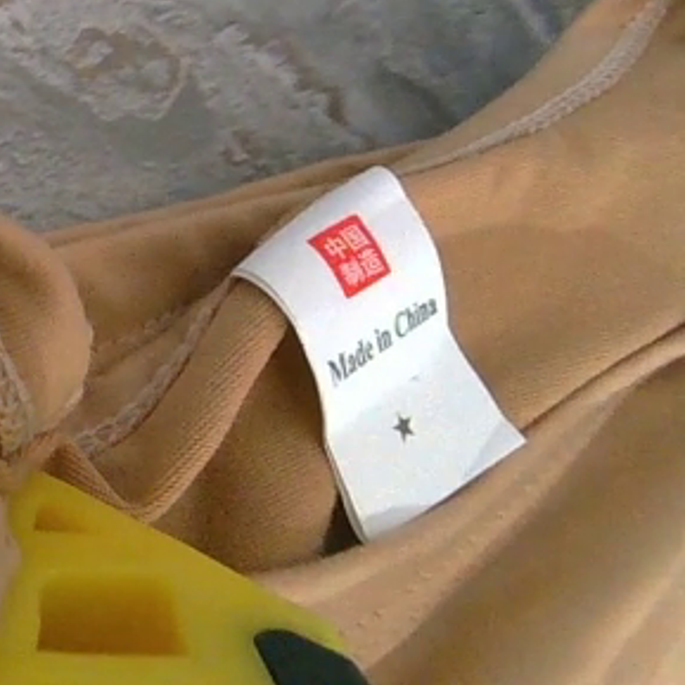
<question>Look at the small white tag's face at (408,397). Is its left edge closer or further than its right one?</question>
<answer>Closer.</answer>
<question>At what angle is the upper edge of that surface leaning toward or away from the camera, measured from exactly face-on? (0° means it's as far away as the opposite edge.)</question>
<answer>5 deg toward.</answer>
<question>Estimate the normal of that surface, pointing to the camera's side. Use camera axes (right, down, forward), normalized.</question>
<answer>(0.67, 0.02, -0.74)</answer>
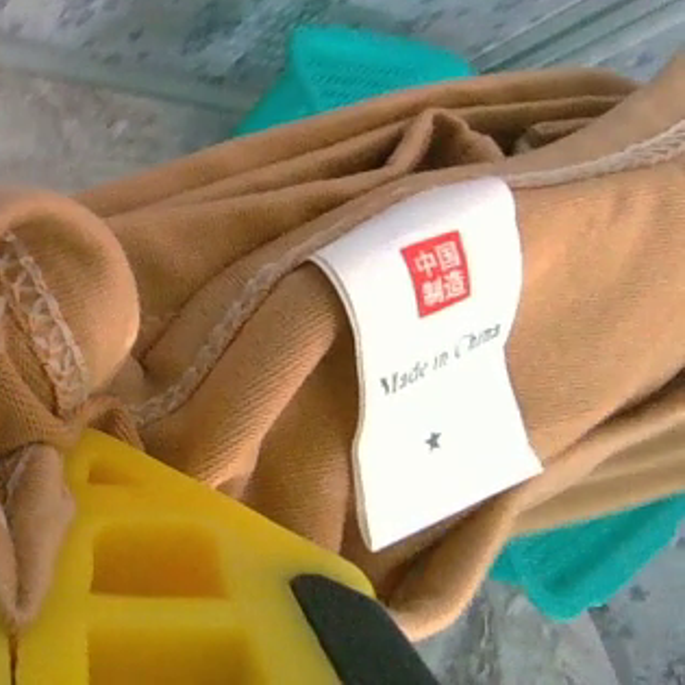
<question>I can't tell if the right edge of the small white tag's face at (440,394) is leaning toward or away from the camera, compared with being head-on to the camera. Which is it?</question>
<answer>Away.</answer>
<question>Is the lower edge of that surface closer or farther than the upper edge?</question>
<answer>Farther.</answer>
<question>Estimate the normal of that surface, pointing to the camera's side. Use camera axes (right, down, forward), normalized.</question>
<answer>(0.66, 0.26, -0.71)</answer>
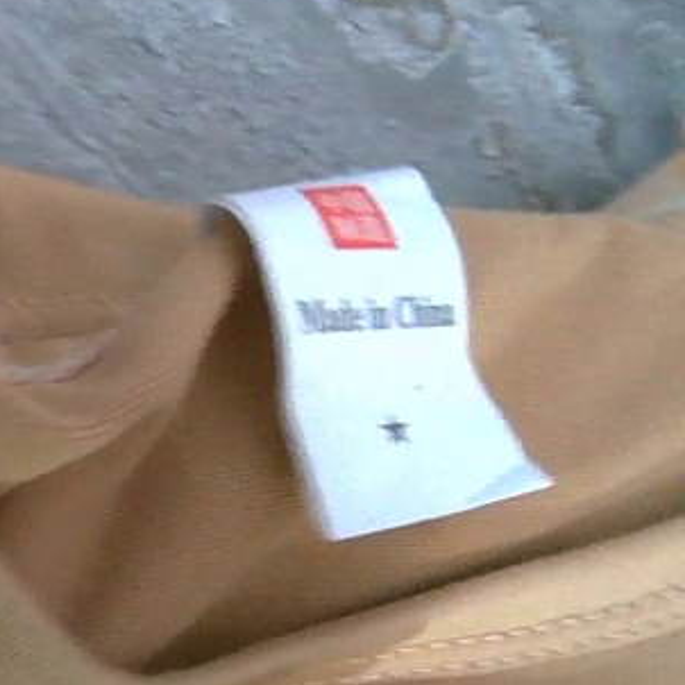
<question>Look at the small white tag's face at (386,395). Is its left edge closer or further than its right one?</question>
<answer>Closer.</answer>
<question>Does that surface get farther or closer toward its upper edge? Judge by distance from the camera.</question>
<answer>Farther.</answer>
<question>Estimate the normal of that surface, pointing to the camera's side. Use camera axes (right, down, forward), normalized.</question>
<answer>(0.59, -0.18, -0.78)</answer>
